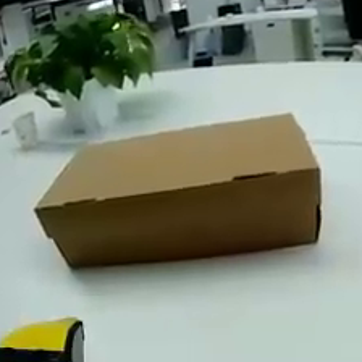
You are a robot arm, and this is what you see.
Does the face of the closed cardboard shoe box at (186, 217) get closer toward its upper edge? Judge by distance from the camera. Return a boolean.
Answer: True
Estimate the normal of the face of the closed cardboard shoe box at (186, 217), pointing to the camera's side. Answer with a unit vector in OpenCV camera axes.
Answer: (-0.10, 0.55, -0.83)
